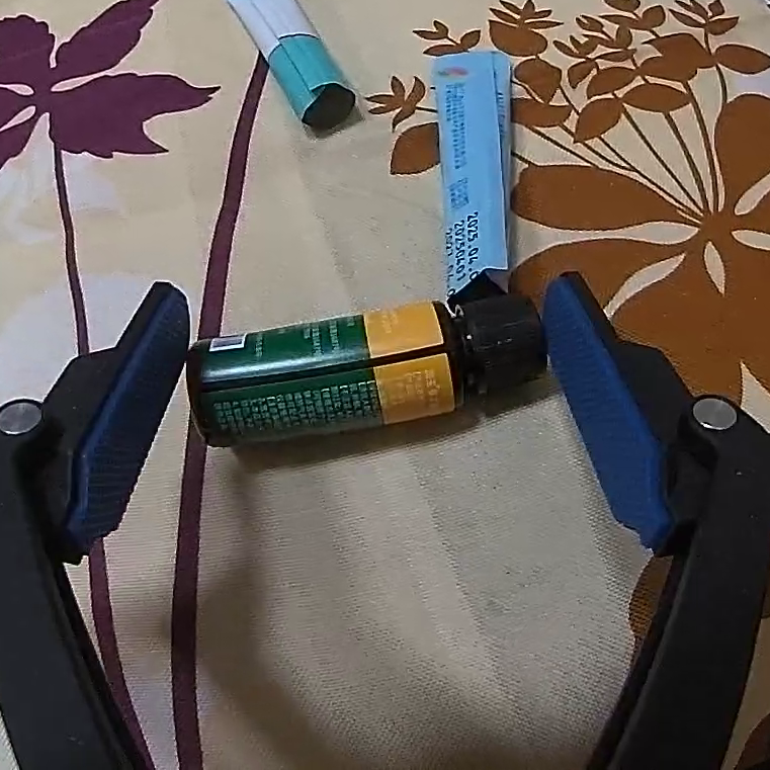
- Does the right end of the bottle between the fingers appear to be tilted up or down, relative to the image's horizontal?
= up
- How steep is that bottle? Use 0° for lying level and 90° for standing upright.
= 3 deg
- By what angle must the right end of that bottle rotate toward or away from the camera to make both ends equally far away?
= turn it 2 deg toward the camera
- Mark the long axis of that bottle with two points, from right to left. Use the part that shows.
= (543, 333) and (189, 396)
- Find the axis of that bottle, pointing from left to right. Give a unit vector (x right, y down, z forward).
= (0.98, -0.19, 0.05)
